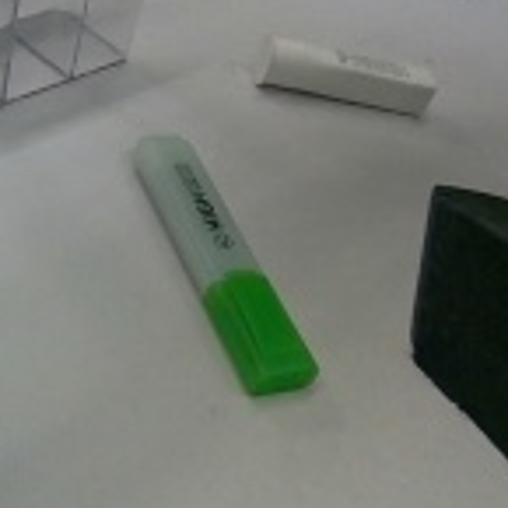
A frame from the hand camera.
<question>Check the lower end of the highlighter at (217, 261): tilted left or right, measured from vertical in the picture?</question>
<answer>Right</answer>
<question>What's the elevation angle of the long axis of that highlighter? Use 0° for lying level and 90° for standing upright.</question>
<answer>0°</answer>
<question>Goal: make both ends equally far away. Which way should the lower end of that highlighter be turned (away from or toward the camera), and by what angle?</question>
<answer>Turn it 35° away from the camera</answer>
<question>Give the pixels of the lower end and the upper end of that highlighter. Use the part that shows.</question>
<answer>(293, 393) and (146, 137)</answer>
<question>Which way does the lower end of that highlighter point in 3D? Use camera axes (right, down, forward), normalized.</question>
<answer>[0.43, 0.72, -0.55]</answer>
